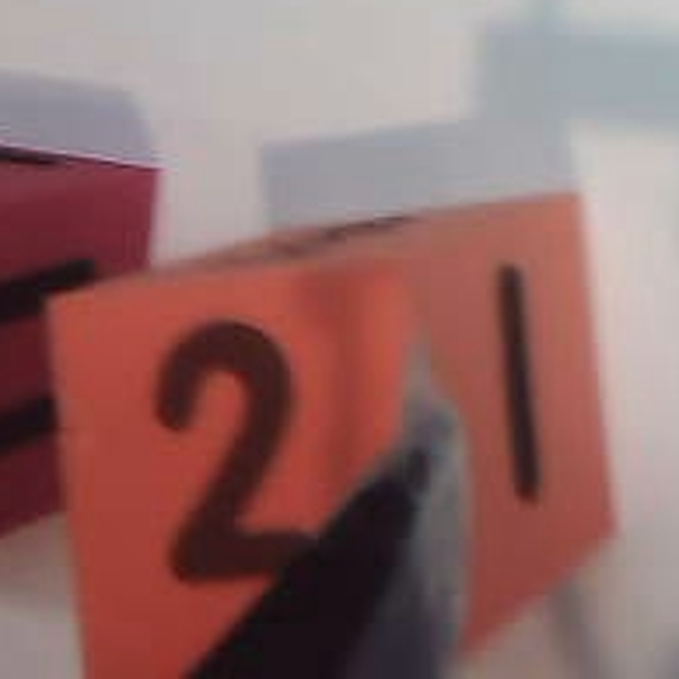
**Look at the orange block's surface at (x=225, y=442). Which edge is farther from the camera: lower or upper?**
the lower edge

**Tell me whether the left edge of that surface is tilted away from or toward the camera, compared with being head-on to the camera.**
away from the camera

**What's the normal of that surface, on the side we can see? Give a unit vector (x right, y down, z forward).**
[-0.53, 0.23, -0.82]

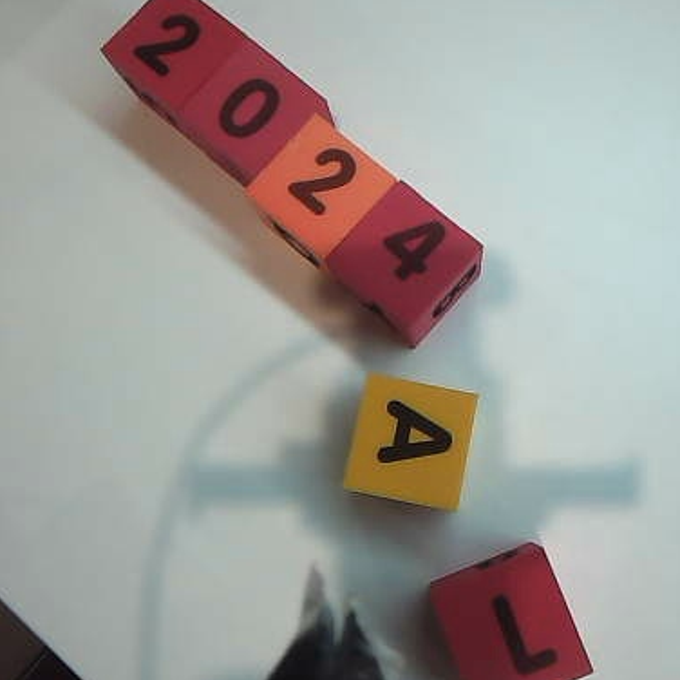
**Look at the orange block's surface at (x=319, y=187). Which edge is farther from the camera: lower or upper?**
the upper edge

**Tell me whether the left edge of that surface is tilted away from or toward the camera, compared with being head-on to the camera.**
away from the camera

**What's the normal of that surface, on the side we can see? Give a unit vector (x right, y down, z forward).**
[-0.13, -0.17, -0.98]

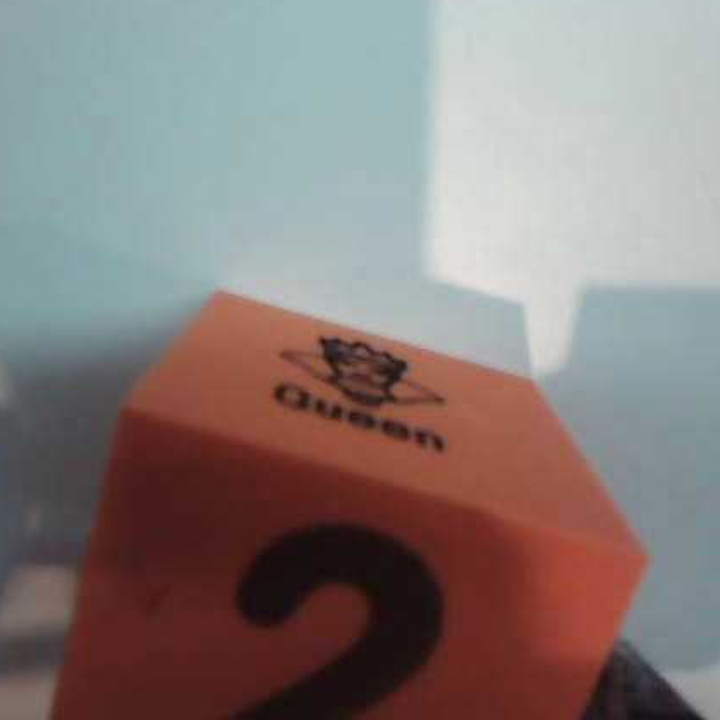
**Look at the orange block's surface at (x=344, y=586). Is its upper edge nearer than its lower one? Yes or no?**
yes

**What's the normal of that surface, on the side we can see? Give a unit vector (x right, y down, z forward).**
[0.01, 0.28, -0.96]

